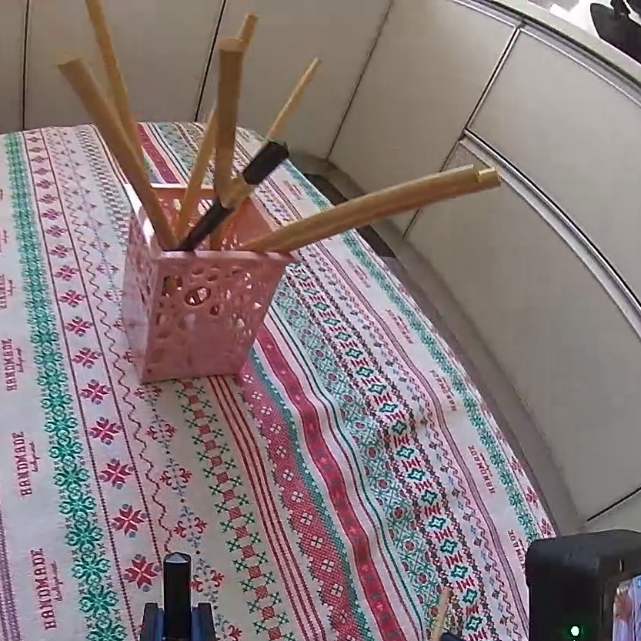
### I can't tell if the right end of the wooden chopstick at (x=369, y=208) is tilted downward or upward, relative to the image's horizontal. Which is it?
up

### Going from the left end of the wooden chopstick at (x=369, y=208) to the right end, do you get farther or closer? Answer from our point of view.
closer

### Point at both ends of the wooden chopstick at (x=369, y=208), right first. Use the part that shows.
(x=497, y=172) and (x=244, y=256)

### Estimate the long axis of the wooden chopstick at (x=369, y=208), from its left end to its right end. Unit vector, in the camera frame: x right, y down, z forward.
(0.80, -0.21, -0.57)

